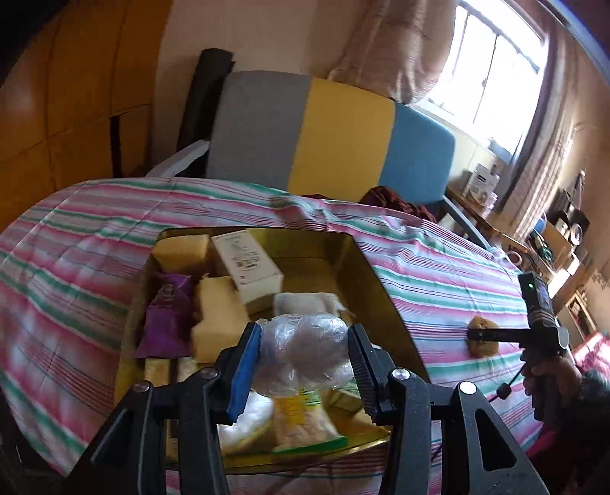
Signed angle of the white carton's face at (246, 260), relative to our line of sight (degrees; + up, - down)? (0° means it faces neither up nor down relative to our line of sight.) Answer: 48
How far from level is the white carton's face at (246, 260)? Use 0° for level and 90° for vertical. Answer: 3°.
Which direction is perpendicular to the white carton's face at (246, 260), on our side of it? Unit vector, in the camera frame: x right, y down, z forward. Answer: x=0.19, y=-0.78, z=-0.60
